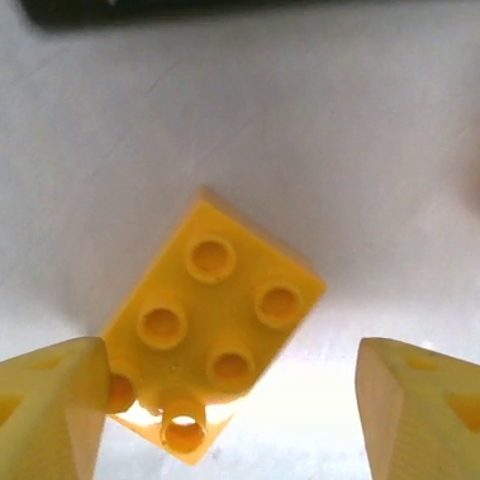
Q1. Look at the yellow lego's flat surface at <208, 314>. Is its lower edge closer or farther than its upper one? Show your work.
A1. Normal (right, down, forward): [0.06, 0.23, -0.97]
Result: farther

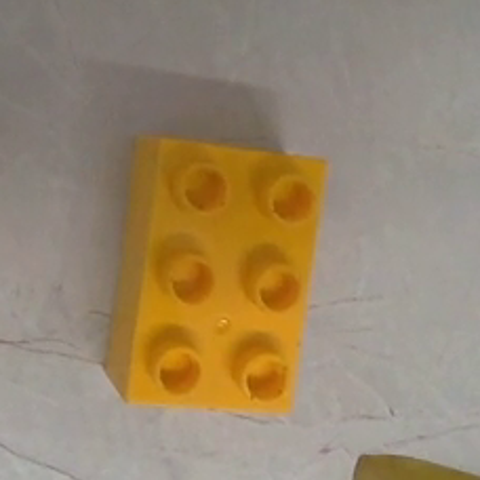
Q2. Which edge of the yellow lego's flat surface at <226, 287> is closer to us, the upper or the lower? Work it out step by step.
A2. Normal (right, down, forward): [0.33, 0.12, -0.94]
Result: the upper edge

